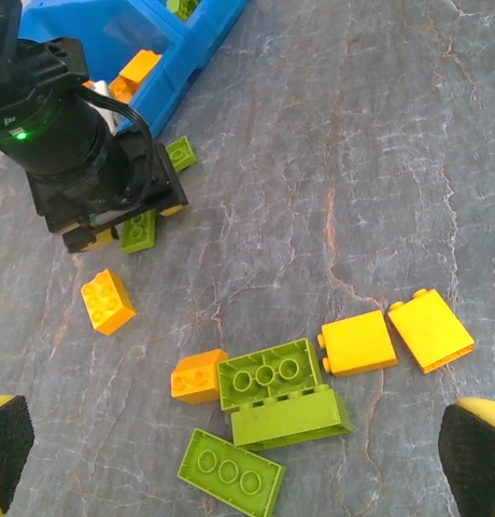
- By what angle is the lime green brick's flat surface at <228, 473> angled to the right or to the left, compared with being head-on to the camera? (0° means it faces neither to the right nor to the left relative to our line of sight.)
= 26 degrees to the left
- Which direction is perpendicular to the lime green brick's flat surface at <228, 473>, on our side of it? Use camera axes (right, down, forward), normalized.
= x=-0.40, y=-0.46, z=-0.79
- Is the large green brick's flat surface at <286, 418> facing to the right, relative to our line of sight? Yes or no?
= No
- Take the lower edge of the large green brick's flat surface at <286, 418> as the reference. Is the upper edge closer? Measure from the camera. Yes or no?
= No
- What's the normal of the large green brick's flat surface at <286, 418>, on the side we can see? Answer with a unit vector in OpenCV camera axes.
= x=-0.38, y=-0.45, z=-0.81
